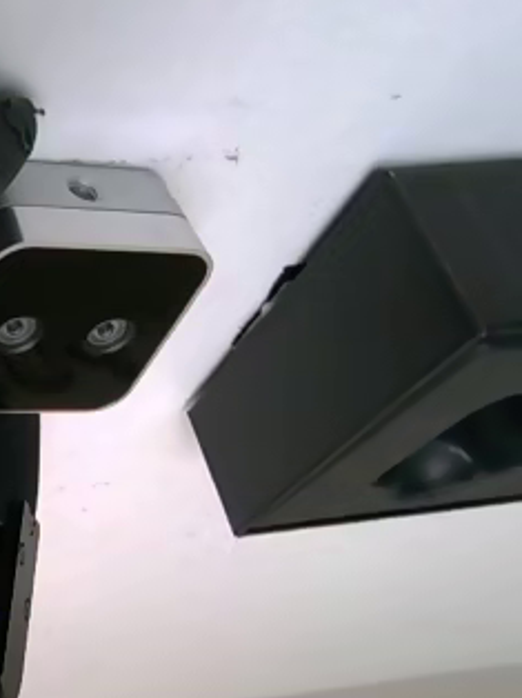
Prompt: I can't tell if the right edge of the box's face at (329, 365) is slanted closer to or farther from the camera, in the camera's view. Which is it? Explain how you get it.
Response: Normal (right, down, forward): x=-0.83, y=0.09, z=-0.55
Result: Closer

